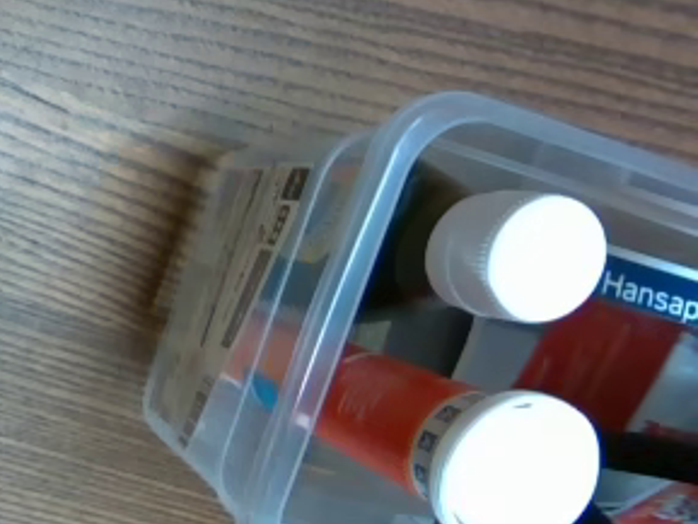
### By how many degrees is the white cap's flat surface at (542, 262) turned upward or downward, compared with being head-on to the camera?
6° down

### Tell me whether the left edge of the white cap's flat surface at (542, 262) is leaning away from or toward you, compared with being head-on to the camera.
Toward

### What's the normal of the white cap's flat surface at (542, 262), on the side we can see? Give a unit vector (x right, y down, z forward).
[0.55, 0.07, -0.83]

